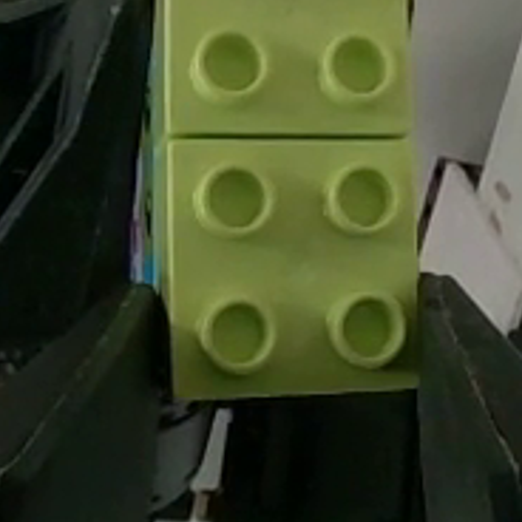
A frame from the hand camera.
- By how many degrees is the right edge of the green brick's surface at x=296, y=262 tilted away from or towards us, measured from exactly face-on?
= away from us by 7°
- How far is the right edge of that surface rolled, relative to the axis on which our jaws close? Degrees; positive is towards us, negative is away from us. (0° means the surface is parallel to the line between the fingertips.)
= -9
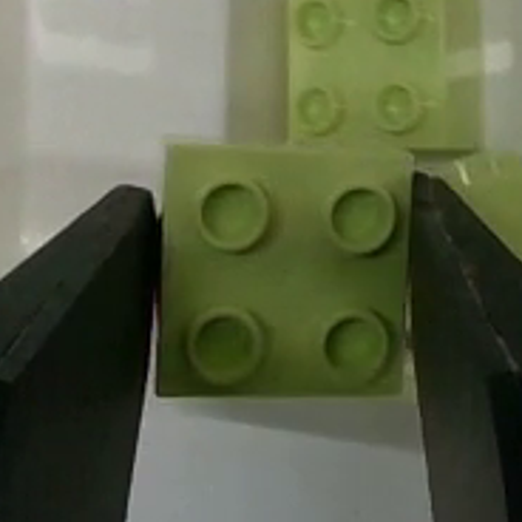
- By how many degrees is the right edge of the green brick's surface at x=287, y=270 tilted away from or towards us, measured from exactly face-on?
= away from us by 2°
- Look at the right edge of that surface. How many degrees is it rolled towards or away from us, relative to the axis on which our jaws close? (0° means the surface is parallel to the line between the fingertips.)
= away from us by 4°
